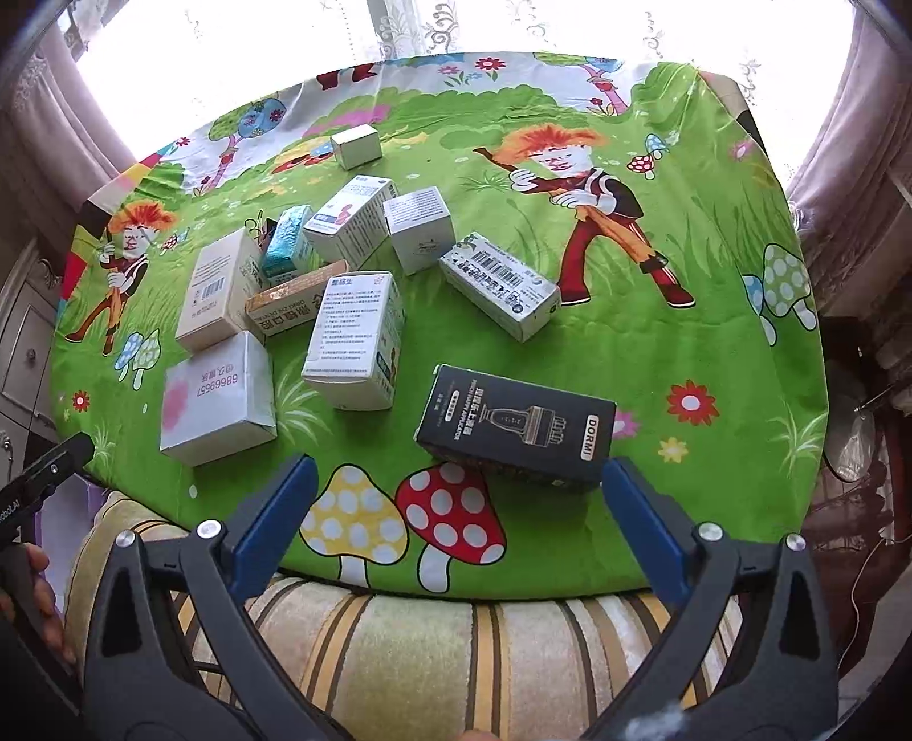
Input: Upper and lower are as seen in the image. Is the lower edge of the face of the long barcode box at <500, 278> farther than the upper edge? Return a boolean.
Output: False
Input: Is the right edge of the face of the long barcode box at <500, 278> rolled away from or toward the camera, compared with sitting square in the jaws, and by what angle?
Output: 11° toward.
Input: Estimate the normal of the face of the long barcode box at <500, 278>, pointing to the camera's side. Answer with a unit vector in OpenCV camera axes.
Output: [-0.21, -0.42, -0.88]
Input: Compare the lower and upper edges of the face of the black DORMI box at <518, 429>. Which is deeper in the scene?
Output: Upper.
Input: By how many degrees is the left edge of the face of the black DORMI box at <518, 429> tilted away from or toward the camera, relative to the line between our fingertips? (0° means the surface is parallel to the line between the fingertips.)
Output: 7° away.
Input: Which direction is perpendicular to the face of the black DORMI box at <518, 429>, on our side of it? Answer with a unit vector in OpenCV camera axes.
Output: [-0.14, -0.41, -0.90]
